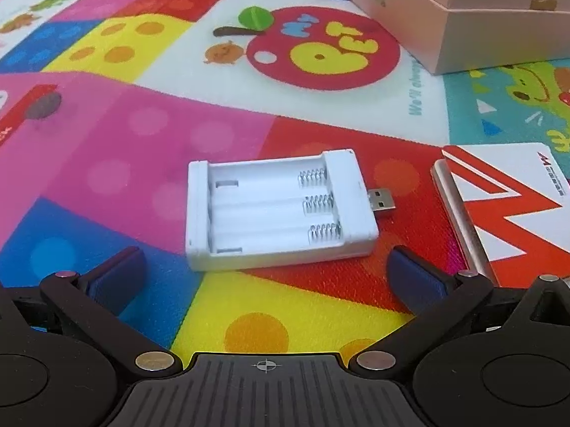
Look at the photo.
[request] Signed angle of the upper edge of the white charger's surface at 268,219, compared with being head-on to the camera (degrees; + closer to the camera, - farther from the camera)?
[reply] -33
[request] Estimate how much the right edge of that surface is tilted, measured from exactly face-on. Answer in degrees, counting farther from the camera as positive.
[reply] -6
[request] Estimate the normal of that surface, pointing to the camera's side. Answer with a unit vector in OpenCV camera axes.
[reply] [-0.05, -0.56, -0.83]
